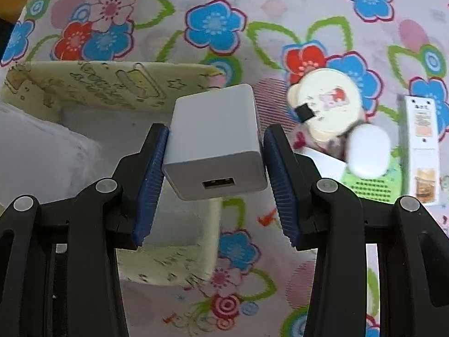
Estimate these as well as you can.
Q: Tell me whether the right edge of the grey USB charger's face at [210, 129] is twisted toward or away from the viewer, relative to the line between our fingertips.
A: toward
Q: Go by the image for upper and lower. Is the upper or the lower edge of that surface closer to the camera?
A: lower
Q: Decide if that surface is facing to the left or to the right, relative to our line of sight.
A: left
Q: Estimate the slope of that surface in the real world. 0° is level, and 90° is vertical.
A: 31 deg
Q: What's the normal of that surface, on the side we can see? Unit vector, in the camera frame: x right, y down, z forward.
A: [-0.16, -0.60, -0.79]
